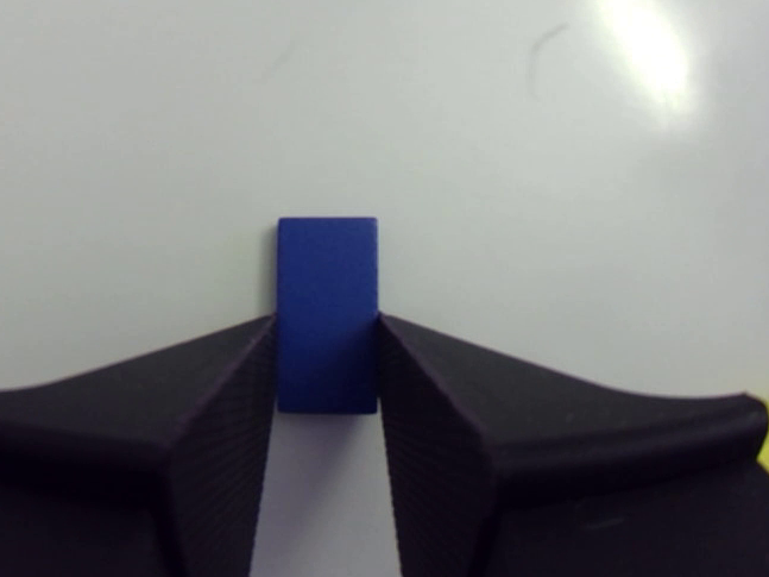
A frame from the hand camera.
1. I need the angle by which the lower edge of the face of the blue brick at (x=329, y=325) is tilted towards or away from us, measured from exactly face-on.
9° away.
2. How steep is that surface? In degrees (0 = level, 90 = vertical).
1°.
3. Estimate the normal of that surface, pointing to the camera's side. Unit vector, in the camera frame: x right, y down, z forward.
[0.09, 0.08, -0.99]
